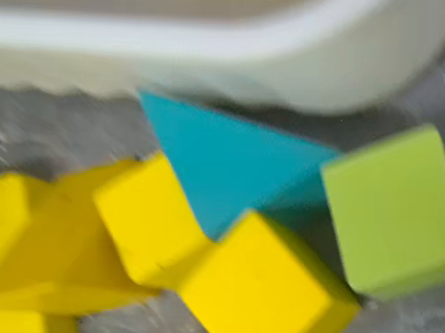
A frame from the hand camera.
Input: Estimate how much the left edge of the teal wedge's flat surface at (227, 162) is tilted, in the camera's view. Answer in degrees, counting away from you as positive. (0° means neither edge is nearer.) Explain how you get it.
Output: Normal (right, down, forward): [-0.45, -0.25, -0.86]
Result: 27
